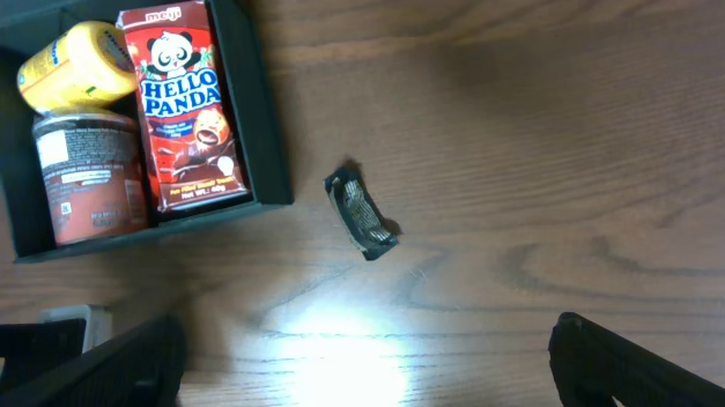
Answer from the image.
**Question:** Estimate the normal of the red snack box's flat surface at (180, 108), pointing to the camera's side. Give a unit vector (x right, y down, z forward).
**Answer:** (0.00, 0.00, -1.00)

